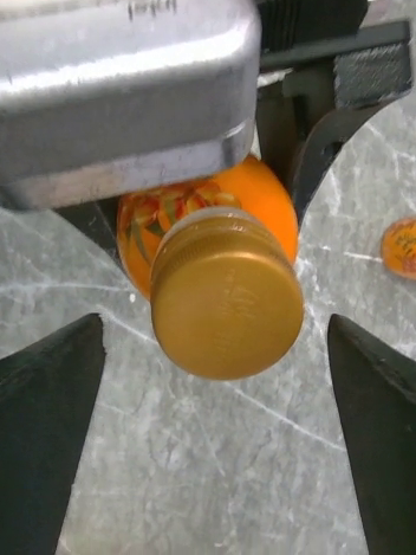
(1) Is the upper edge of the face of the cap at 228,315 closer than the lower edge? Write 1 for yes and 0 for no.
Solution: 1
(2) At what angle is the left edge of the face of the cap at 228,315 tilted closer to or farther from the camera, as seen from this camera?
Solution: 6° closer to the camera
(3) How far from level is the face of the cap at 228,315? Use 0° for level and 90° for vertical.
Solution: 15°
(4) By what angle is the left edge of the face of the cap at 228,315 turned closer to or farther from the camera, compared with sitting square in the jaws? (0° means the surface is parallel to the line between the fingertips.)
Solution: 6° closer to the camera
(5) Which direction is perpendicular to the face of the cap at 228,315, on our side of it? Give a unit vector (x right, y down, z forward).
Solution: (0.05, 0.41, -0.91)
